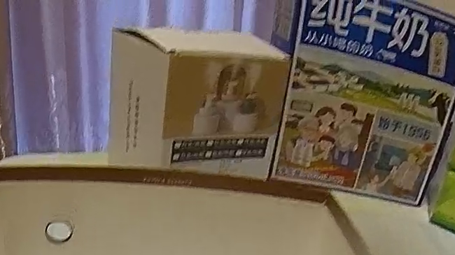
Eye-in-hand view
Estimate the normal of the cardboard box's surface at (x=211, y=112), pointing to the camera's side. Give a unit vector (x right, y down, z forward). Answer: x=0.50, y=0.37, z=-0.79
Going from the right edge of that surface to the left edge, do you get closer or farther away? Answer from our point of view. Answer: closer
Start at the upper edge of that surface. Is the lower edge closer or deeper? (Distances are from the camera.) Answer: deeper
